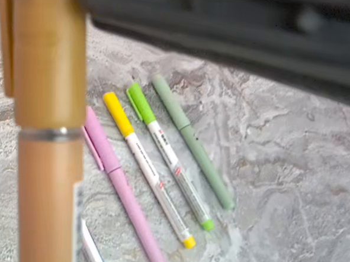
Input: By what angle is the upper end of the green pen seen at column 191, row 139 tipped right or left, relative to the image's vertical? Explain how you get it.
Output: Ends: upper column 154, row 75; lower column 232, row 209
Result: 30 degrees left.
